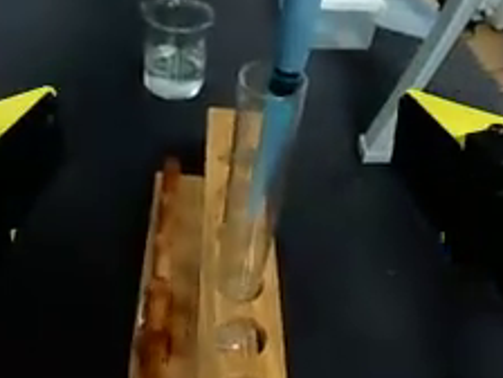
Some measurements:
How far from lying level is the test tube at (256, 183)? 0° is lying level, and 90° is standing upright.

88°

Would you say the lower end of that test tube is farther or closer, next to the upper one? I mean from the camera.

Farther

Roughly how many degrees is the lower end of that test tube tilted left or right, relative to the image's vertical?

10° left

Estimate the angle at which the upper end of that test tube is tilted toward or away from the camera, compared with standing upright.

0°

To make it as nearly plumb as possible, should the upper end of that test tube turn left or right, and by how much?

Turn it 2° right

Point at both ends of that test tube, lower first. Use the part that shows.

(234, 301) and (275, 64)

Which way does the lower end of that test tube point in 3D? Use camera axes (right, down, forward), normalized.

(-0.10, 0.68, 0.73)

